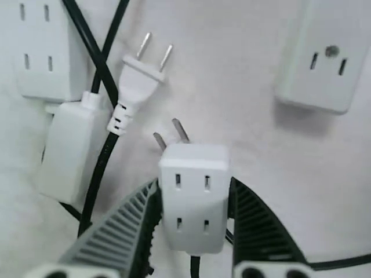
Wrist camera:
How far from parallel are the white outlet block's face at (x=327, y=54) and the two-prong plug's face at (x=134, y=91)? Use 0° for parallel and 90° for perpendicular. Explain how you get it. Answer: Normal (right, down, forward): [-0.05, 0.28, -0.96]
Other normal: [0.00, 0.22, -0.98]
Result: 5 deg
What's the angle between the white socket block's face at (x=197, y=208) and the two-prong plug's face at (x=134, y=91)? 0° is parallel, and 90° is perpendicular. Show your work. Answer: Normal (right, down, forward): [-0.13, 0.33, -0.94]
Other normal: [0.00, 0.22, -0.98]
Result: 10 deg
